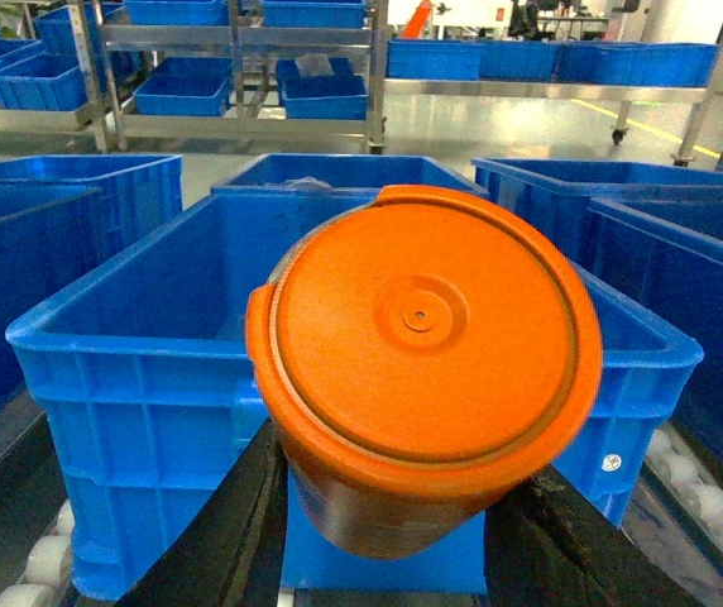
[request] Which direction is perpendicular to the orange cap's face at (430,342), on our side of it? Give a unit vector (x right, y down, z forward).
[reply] (0.07, -0.35, -0.93)
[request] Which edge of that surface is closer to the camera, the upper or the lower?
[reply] Lower.
